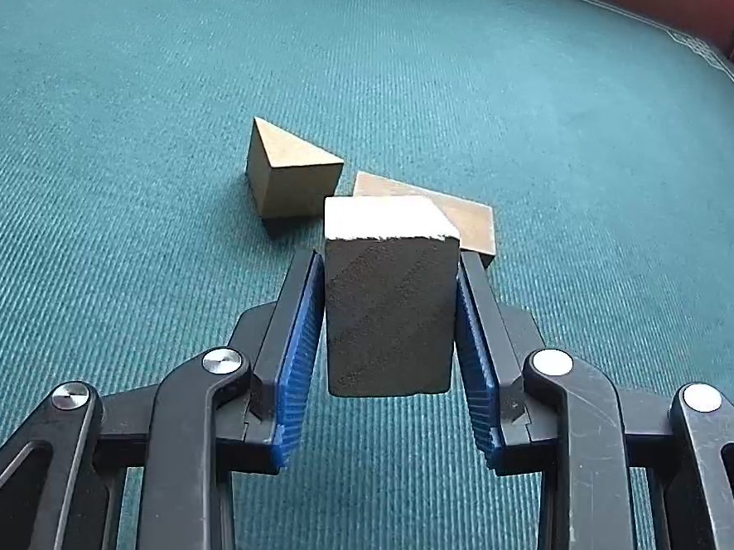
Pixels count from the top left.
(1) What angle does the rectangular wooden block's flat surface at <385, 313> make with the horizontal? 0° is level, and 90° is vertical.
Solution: 56°.
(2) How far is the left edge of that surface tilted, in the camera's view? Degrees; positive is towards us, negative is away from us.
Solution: 4
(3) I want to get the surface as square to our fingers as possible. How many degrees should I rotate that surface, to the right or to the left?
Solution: Turn it to the left by 3°.
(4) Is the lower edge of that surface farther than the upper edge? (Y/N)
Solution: Y
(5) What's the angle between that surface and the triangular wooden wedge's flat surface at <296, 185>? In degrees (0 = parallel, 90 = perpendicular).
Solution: 43°.
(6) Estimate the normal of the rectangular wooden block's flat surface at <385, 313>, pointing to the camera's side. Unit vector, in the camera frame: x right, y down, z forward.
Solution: x=0.03, y=0.36, z=-0.93
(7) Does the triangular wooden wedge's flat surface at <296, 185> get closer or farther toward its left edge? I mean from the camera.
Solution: Closer.
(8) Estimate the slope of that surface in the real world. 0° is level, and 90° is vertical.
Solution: 90°.
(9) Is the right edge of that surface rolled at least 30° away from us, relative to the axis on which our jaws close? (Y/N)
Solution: N
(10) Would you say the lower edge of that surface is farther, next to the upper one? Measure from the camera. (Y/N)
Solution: Y
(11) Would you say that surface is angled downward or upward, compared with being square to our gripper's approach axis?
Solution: Downward.
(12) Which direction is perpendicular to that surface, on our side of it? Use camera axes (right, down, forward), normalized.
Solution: x=0.32, y=0.83, z=-0.45
